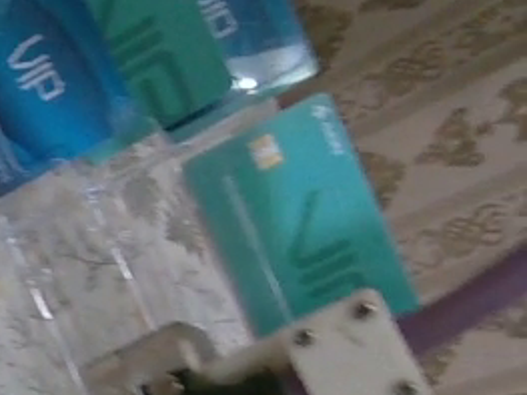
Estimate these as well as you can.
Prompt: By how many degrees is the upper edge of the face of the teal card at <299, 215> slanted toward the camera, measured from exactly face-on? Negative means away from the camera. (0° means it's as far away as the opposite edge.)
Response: -9

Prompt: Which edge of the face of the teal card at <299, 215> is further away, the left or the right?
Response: Right.

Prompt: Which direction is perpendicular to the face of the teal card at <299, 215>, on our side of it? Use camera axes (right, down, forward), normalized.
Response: [0.30, -0.17, -0.94]

